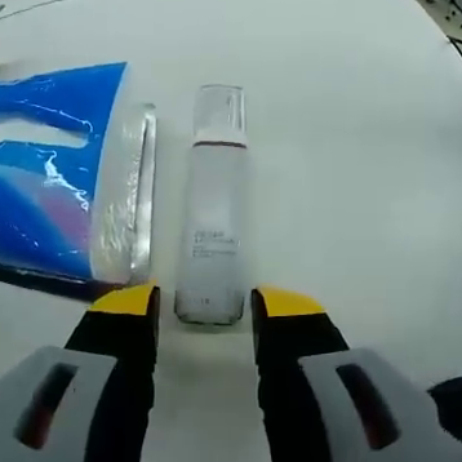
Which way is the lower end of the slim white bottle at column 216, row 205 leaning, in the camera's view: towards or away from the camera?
towards
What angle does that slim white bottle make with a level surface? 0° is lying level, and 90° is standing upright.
2°
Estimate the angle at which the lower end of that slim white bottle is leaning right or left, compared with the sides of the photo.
left by 4°
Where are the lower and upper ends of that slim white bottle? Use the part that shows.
column 207, row 323 and column 222, row 86
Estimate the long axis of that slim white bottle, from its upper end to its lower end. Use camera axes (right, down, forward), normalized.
(-0.05, 0.98, -0.20)
